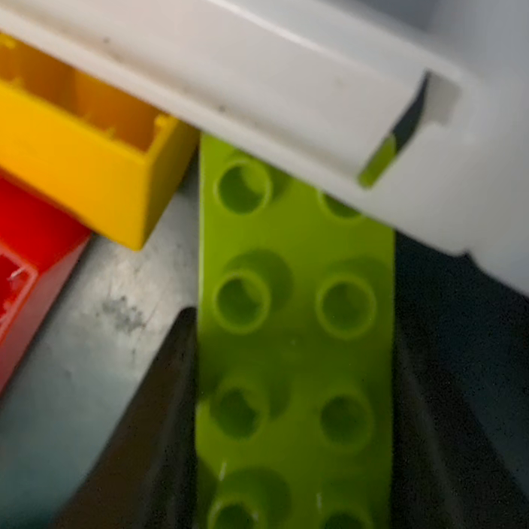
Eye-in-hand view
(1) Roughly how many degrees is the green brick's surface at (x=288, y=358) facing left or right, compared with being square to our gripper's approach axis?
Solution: 0 deg
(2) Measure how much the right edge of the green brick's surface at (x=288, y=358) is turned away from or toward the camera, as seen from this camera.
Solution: 2 deg away from the camera
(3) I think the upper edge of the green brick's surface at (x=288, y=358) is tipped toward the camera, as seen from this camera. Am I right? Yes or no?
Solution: Yes
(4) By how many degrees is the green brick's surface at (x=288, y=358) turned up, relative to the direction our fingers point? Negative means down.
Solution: 33
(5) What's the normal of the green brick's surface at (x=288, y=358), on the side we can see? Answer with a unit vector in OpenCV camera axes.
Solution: x=0.00, y=0.27, z=-0.96
